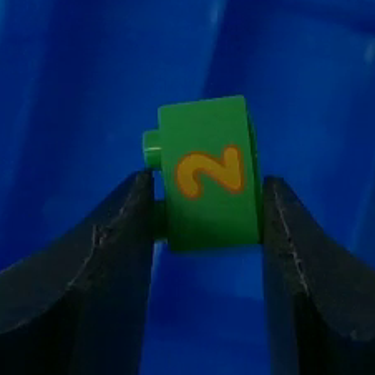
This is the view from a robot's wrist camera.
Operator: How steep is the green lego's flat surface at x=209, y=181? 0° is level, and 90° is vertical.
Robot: 13 deg
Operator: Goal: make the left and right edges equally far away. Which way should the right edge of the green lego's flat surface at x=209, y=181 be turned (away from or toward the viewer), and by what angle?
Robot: turn it 4 deg away from the viewer
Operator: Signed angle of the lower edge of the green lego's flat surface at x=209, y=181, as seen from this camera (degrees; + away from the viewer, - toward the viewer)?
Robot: -1
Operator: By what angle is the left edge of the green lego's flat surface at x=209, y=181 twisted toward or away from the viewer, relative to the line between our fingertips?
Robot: 1 deg away
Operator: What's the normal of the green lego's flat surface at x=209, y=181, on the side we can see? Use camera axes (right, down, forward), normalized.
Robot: x=-0.10, y=-0.01, z=-1.00
